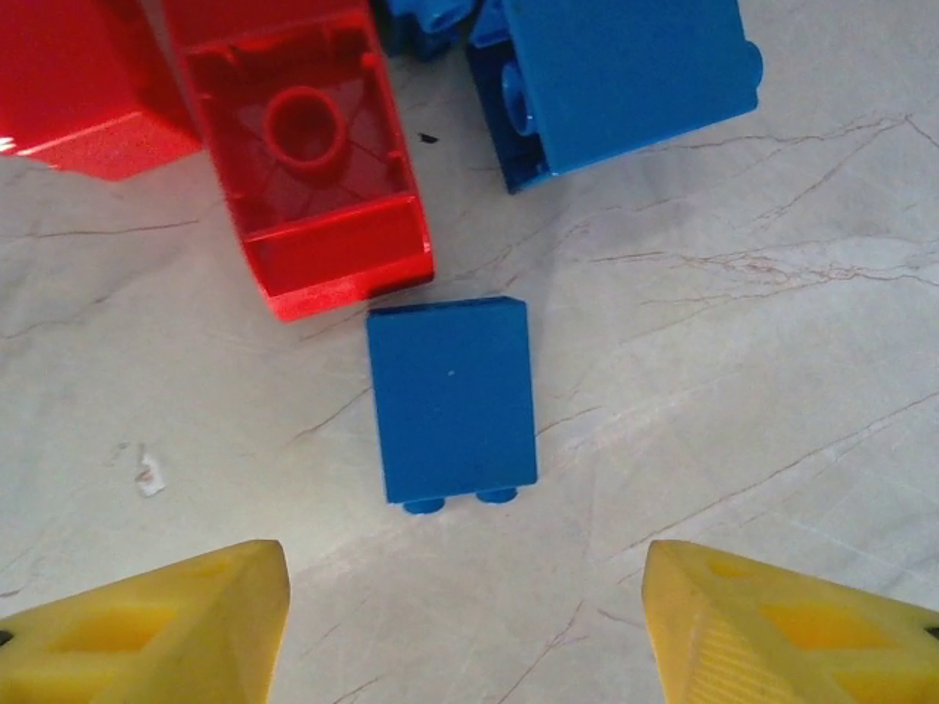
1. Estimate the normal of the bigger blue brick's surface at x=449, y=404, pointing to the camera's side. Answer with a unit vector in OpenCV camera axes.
(0.16, 0.17, -0.97)
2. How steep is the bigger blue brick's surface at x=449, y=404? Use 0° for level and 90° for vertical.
1 deg.
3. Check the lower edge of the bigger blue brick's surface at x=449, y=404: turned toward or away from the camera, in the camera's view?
Away from the camera.
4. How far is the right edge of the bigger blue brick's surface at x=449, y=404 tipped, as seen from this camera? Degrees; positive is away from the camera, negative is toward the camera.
7
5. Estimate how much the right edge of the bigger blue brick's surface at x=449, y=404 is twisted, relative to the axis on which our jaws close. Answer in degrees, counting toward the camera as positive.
-8
